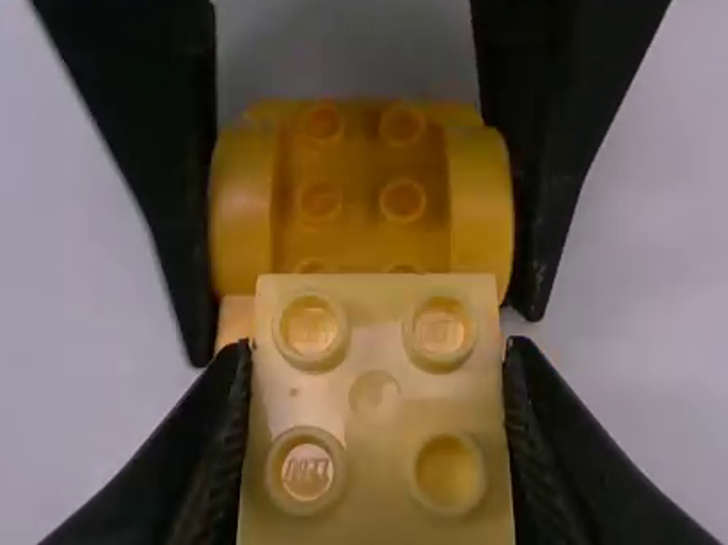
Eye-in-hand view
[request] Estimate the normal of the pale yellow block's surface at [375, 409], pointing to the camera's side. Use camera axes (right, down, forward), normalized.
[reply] x=-0.04, y=-0.32, z=-0.95
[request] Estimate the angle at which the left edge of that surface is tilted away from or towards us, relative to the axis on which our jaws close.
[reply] Away from us by 1 degree
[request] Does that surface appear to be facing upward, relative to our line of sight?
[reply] Yes
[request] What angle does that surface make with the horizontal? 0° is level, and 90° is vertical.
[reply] 5 degrees
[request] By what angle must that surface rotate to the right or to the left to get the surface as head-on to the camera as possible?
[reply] Turn it to the right by 2 degrees
